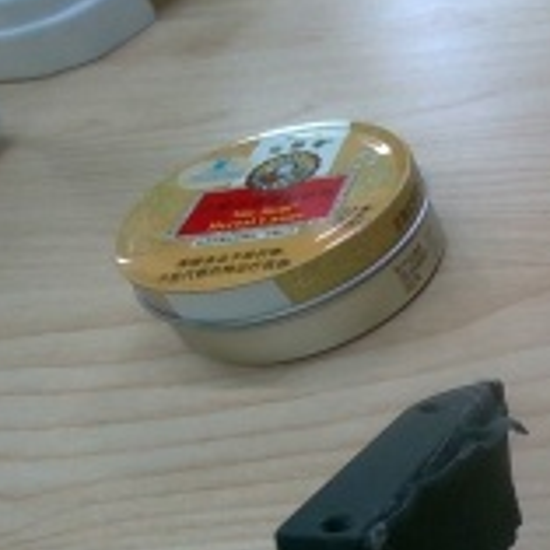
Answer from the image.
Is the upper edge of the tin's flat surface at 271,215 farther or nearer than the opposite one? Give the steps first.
Normal (right, down, forward): (-0.43, -0.74, -0.51)
Result: farther
